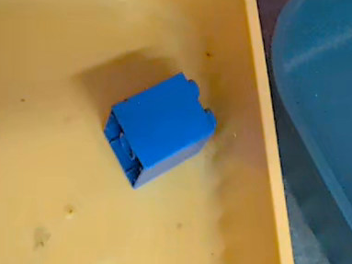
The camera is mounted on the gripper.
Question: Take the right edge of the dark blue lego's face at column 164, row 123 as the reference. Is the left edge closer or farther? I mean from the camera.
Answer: Closer.

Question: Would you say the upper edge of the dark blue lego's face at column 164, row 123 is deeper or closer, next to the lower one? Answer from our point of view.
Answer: Deeper.

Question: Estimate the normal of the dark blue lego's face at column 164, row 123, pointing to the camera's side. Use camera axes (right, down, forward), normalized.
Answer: (0.20, -0.33, -0.92)

